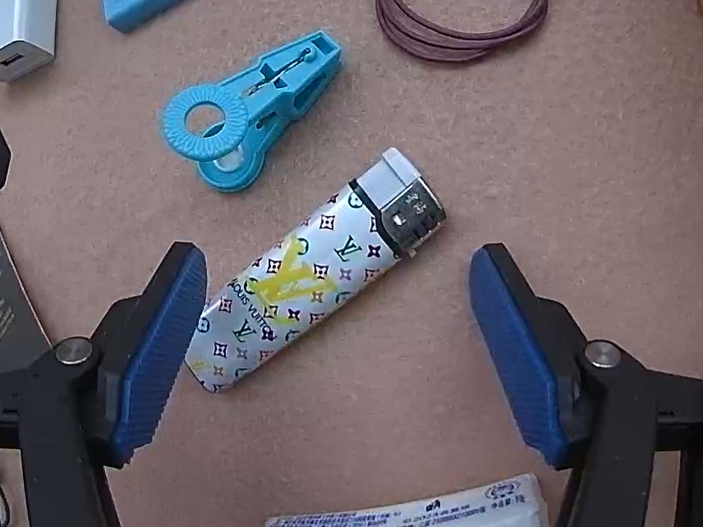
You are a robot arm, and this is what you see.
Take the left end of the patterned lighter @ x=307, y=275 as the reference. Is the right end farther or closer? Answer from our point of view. Closer.
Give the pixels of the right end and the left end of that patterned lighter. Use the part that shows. x=422, y=174 and x=188, y=371
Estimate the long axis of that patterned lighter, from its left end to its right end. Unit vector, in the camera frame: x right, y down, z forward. [0.74, -0.64, -0.18]
